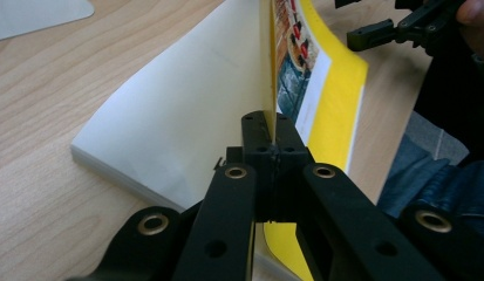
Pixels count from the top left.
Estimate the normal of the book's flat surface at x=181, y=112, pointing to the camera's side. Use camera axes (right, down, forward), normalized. x=0.33, y=-0.48, z=-0.81
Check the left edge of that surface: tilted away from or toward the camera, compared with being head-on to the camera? toward
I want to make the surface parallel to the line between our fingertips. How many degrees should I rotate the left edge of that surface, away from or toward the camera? turn it 20° away from the camera
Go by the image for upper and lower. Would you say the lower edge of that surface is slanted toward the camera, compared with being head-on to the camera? yes
